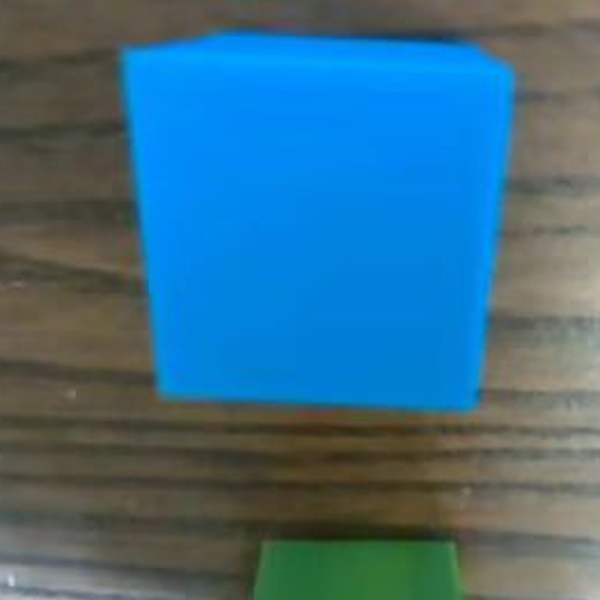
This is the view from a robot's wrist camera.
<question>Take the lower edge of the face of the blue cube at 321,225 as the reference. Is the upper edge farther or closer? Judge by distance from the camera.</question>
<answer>Closer</answer>
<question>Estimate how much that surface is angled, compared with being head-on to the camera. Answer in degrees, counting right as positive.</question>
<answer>-5</answer>
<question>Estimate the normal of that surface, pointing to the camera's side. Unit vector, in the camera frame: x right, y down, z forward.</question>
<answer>[-0.11, 0.34, -0.93]</answer>
